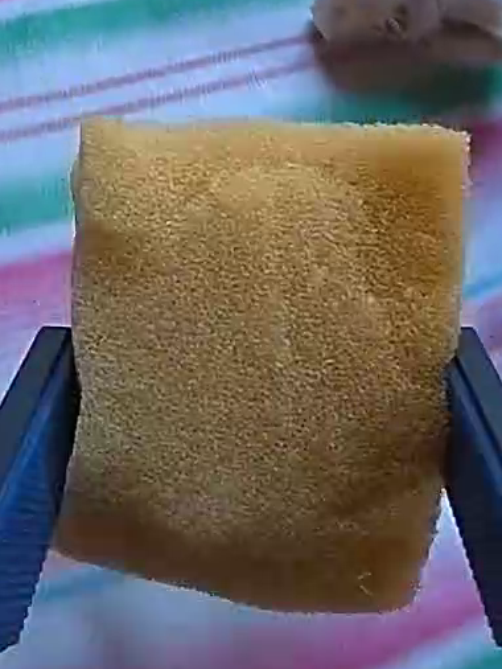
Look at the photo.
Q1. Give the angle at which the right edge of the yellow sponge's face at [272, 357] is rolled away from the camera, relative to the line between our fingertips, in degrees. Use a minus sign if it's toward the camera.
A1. 3

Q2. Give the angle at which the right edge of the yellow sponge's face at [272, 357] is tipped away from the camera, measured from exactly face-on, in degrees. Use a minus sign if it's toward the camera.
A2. 5

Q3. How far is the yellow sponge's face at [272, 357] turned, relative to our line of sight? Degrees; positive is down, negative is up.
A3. -2

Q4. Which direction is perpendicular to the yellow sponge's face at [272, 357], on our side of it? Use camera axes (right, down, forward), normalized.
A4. x=0.07, y=-0.06, z=-1.00

